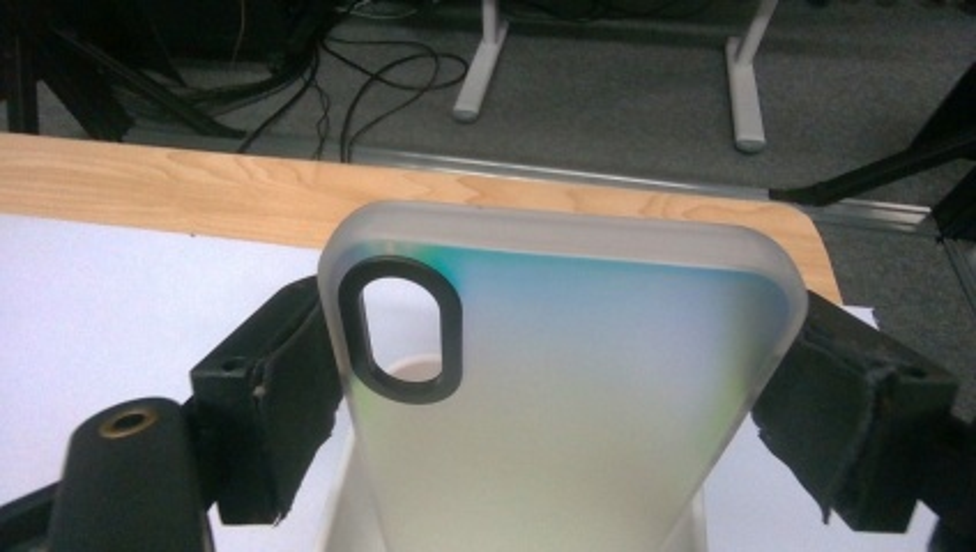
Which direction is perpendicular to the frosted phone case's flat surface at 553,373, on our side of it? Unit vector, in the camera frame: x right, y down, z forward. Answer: x=-0.06, y=0.55, z=-0.84
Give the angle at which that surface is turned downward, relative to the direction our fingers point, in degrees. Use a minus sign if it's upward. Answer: 15
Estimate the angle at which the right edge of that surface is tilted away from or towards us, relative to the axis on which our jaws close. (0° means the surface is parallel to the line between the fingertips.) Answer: 4 degrees towards us
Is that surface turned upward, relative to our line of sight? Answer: no
